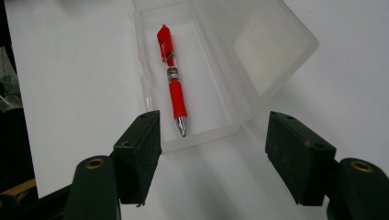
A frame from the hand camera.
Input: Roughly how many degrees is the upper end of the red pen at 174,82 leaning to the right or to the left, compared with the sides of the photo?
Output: Left by 12°
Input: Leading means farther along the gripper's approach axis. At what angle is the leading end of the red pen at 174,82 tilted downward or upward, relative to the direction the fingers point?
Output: Up by 40°
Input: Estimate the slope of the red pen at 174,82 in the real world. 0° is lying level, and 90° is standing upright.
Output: 1°
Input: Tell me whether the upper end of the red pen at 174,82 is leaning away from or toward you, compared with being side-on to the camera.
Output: Away
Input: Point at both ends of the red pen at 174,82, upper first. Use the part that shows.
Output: 162,25 and 185,136
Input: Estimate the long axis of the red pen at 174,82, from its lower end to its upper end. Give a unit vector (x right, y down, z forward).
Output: x=-0.21, y=-0.83, z=0.52
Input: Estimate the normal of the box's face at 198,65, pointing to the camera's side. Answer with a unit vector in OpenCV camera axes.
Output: x=-0.10, y=-0.52, z=-0.85
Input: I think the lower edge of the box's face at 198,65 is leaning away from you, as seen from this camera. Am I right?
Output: No
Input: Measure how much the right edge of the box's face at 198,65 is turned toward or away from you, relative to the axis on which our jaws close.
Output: Toward by 6°
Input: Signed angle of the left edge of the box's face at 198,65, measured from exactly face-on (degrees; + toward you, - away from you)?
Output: -6
